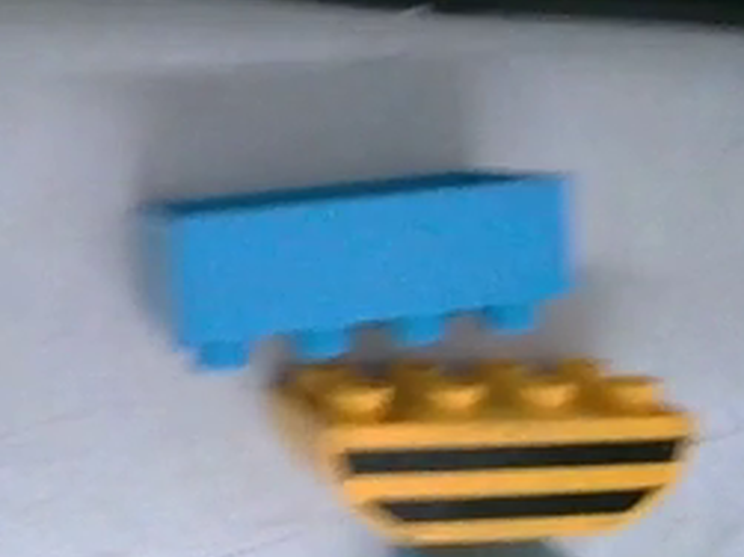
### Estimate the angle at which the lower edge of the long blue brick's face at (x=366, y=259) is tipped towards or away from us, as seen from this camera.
7° away

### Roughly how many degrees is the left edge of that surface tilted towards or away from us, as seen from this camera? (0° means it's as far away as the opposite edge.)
21° towards

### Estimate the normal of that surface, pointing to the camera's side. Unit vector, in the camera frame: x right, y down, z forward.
(0.36, 0.12, -0.92)

